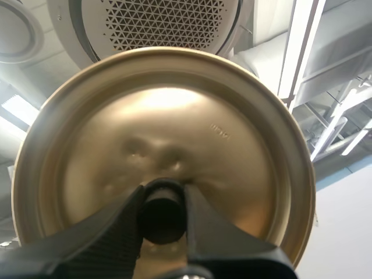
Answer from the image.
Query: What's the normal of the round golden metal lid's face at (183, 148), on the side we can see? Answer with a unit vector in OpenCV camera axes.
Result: [0.00, 0.04, -1.00]
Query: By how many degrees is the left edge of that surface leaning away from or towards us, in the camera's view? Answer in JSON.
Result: {"direction": "away", "degrees": 1}
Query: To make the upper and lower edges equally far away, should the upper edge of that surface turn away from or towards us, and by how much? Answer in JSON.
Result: {"turn": "away", "degrees": 5}
